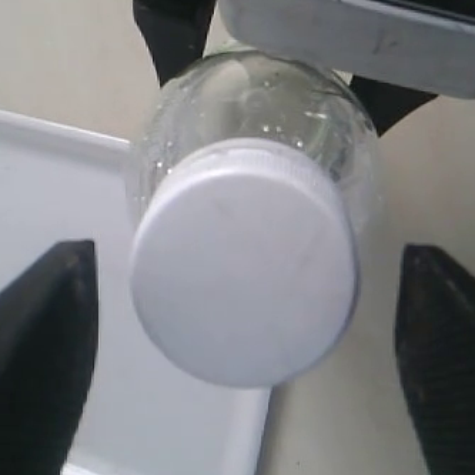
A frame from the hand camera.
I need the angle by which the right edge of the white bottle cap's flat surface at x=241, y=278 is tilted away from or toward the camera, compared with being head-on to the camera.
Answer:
toward by 11 deg
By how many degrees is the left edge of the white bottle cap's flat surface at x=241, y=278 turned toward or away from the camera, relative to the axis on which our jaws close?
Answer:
away by 10 deg
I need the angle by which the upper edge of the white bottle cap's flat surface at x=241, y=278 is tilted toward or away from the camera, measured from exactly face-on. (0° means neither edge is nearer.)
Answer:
toward by 17 deg
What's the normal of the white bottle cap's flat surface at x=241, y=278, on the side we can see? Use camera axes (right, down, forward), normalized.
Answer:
x=-0.18, y=0.24, z=-0.95
